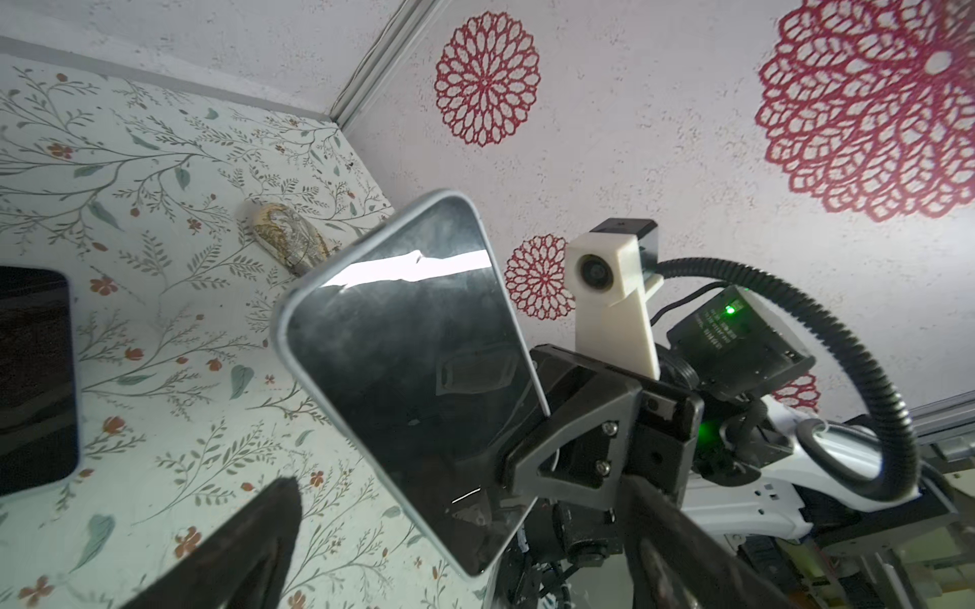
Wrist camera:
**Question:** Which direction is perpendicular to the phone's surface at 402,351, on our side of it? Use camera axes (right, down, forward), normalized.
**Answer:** [0.68, 0.19, -0.71]

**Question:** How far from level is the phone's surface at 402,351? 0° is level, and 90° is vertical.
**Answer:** 45°

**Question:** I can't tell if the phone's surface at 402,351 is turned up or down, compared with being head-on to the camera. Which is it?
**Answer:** Down

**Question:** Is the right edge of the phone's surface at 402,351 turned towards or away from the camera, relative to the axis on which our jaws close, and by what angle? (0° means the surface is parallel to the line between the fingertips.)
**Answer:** 39° away

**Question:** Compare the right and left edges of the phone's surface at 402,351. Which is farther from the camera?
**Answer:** Right

